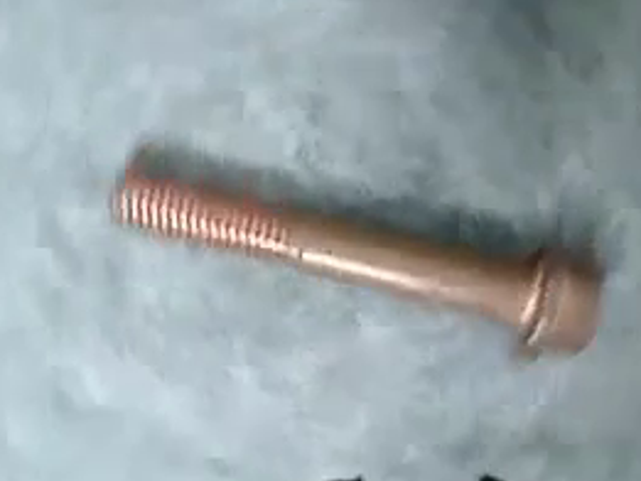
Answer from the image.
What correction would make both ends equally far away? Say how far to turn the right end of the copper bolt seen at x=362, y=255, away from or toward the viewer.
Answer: Turn it toward the viewer by 2 degrees.
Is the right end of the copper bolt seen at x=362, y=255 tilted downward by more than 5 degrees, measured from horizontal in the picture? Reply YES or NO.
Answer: YES
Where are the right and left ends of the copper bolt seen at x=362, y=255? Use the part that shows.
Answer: x=599, y=315 and x=115, y=193
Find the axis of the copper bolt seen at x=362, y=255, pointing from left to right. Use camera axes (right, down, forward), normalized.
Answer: (0.97, 0.24, 0.00)
